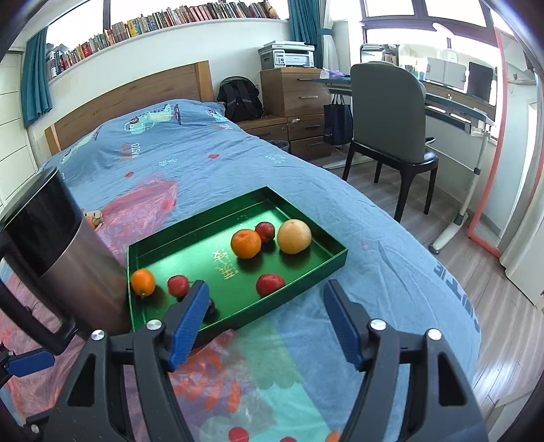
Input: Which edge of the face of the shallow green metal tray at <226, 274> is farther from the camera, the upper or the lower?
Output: upper
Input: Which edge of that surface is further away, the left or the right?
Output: left
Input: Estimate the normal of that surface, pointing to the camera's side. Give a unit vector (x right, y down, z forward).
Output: x=-0.10, y=-0.77, z=-0.63
